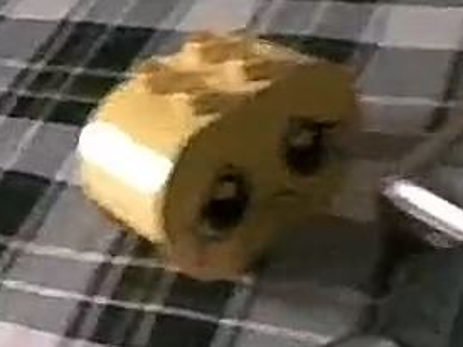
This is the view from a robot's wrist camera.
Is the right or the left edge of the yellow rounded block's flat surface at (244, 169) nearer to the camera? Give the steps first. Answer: Normal (right, down, forward): x=0.62, y=0.31, z=-0.72
Result: the left edge
